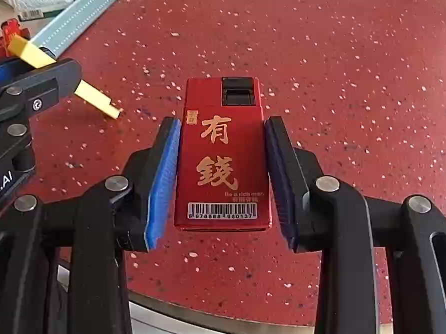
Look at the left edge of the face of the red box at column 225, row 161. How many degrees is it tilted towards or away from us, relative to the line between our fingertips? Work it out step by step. Normal (right, down, forward): (0.00, -0.38, -0.92)
Line between the fingertips: (1.00, 0.00, 0.00)
Result: 0°.
